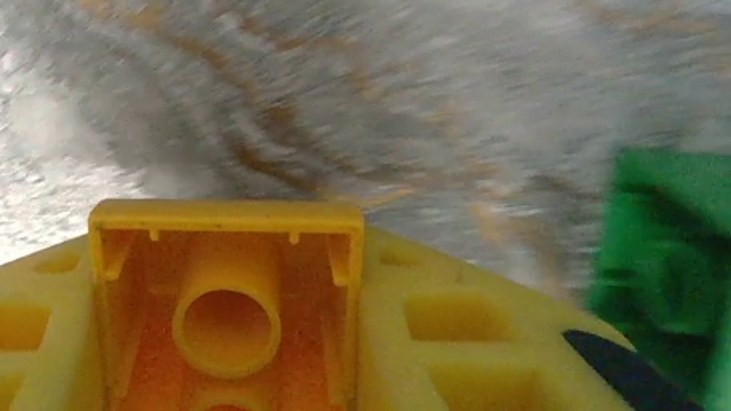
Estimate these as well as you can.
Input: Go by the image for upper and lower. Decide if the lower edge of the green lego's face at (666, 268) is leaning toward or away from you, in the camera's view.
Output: toward me
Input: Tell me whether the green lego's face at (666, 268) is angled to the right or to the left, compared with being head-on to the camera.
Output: to the left
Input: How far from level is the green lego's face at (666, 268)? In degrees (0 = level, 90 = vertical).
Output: 90 degrees
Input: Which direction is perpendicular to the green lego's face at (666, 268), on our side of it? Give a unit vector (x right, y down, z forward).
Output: x=-0.96, y=-0.16, z=-0.24
